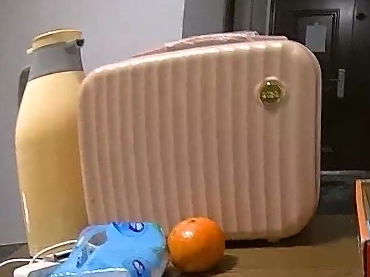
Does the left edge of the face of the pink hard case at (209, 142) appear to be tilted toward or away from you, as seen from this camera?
Away from me
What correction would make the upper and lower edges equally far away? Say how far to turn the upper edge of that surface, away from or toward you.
Turn it 7 degrees away from me
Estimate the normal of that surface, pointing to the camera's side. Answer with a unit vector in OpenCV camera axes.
x=-0.34, y=0.11, z=-0.93
